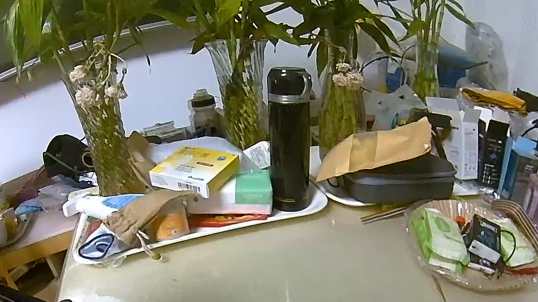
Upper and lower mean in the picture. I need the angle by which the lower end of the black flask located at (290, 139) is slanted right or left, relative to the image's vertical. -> 1° right.
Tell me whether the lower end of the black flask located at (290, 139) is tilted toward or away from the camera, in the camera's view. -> Away from the camera.
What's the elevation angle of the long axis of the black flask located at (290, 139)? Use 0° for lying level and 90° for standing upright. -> 88°.
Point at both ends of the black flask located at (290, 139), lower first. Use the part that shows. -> (290, 211) and (288, 67)
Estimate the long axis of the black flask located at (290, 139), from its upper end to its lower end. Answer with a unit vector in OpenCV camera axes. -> (0.03, 0.95, 0.31)
